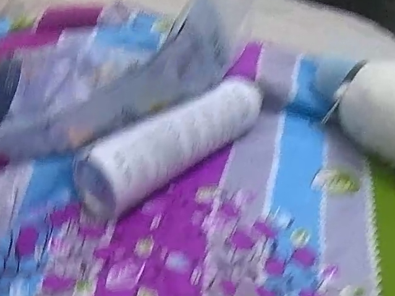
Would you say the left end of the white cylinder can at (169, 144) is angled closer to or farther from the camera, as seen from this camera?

closer

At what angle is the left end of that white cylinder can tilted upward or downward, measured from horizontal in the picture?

30° down

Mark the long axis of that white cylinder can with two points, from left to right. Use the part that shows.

(80, 199) and (262, 94)

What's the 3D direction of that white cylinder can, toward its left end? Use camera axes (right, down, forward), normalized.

(-0.65, 0.38, -0.66)

